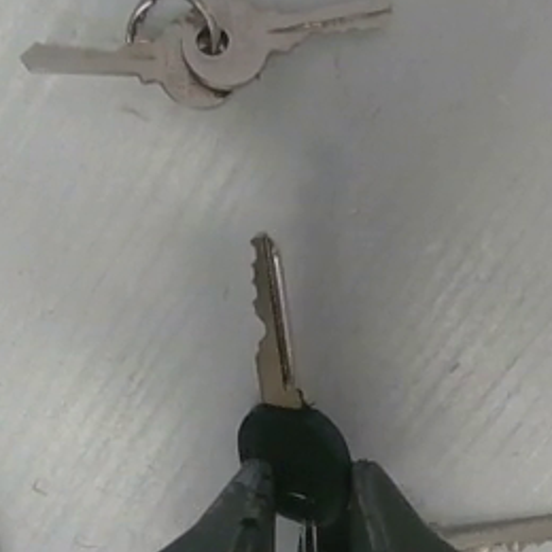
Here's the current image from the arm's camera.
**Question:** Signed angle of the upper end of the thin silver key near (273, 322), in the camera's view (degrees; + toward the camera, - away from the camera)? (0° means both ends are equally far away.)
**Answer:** 10

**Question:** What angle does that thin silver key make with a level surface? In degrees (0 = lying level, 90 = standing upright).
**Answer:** 1 deg

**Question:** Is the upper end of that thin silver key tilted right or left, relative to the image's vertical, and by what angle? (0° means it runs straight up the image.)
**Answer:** 6 deg left

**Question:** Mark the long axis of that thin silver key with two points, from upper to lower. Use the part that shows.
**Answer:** (265, 234) and (282, 410)

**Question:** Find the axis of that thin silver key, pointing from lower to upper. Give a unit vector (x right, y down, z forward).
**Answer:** (-0.09, -0.99, -0.12)

